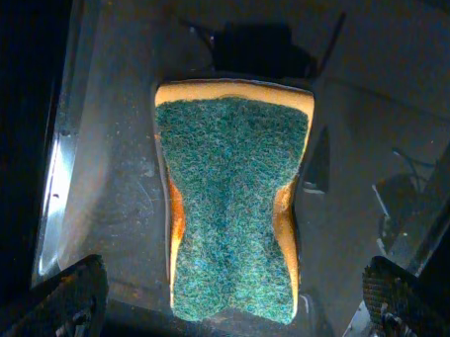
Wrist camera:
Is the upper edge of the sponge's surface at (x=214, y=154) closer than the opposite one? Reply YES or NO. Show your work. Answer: Normal (right, down, forward): [-0.11, 0.28, -0.96]
Result: YES
